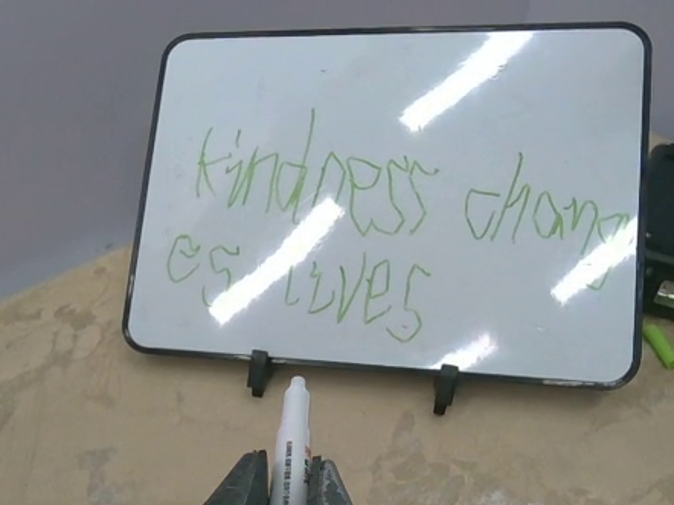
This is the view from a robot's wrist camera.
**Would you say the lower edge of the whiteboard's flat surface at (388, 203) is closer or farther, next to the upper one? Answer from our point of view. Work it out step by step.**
Normal (right, down, forward): [-0.15, -0.31, -0.94]
Result: closer

